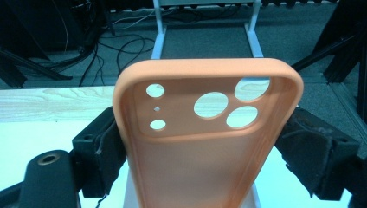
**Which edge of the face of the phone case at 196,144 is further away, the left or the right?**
right

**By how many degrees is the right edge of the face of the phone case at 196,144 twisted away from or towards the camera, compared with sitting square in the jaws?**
5 degrees away

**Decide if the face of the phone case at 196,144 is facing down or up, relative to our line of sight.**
down

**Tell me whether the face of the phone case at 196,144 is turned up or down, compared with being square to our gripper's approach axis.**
down

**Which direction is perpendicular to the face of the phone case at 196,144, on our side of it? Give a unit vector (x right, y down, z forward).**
[0.09, 0.55, -0.83]

